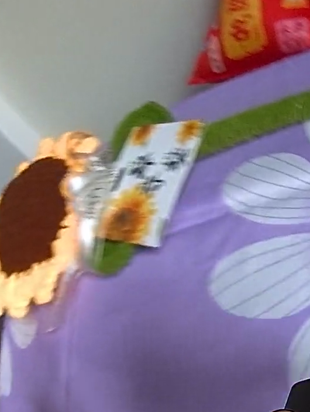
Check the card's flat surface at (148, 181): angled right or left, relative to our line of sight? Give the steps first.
Normal (right, down, forward): [-0.58, -0.45, -0.68]
Result: left

